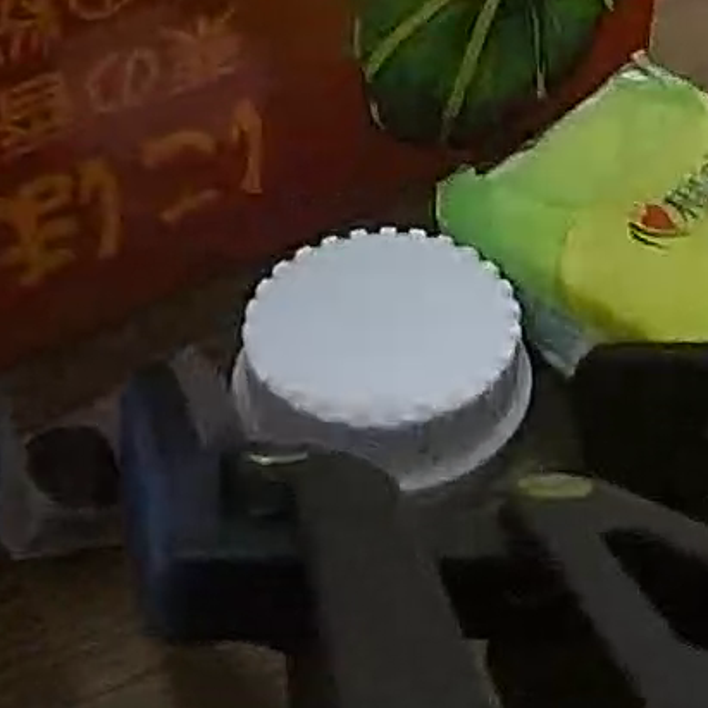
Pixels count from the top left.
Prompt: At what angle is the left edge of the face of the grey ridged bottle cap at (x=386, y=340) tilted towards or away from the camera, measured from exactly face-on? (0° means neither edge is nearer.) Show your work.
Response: Normal (right, down, forward): [-0.02, -0.66, -0.75]
Result: 1° away from the camera

